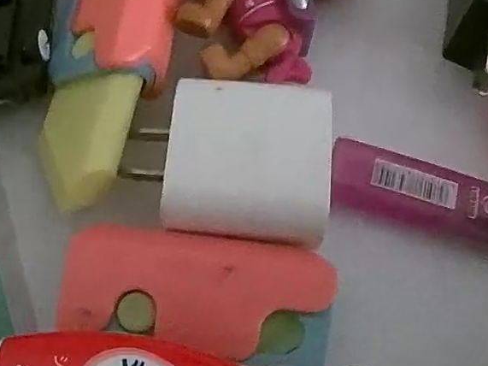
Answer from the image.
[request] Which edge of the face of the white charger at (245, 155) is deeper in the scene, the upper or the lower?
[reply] Upper.
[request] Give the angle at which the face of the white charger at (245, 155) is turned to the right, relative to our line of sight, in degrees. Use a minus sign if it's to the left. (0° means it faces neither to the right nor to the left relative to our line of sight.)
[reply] 1
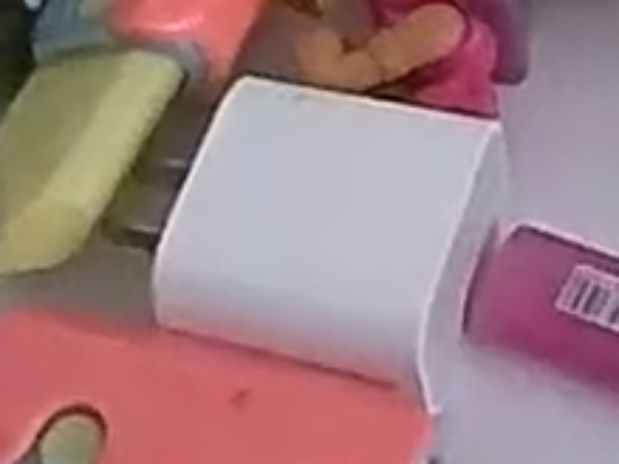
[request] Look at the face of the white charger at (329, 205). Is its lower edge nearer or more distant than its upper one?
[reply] Nearer.
